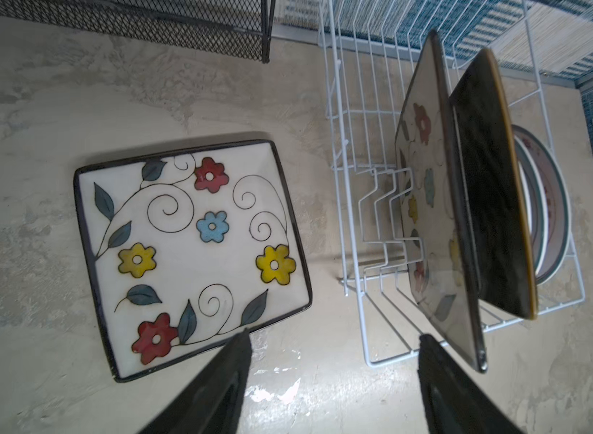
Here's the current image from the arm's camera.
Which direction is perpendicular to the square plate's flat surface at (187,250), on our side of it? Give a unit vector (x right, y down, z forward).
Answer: (0.18, -0.12, -0.98)
